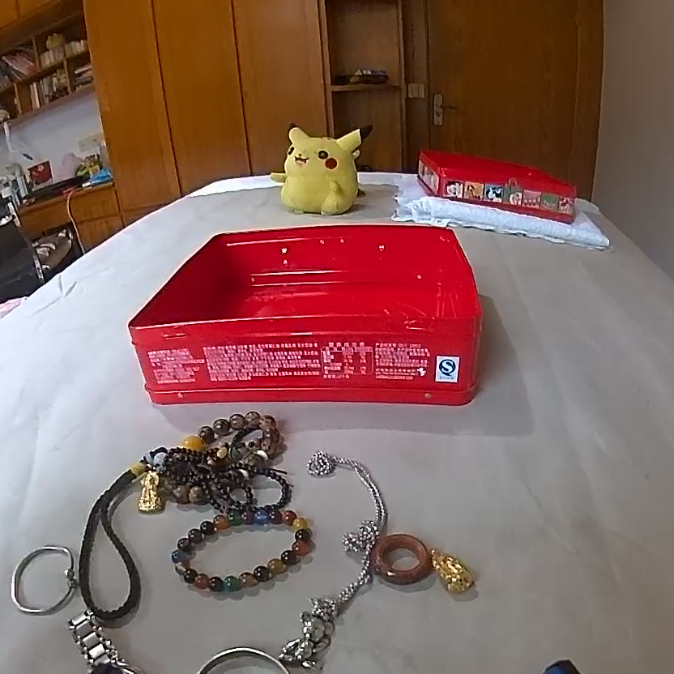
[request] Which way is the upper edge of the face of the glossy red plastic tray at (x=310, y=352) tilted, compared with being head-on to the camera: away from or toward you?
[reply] Toward me.
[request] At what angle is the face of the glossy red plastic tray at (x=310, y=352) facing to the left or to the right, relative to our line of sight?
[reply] 9 degrees to the left.
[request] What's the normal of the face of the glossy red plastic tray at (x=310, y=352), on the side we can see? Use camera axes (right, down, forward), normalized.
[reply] x=-0.10, y=0.45, z=-0.89
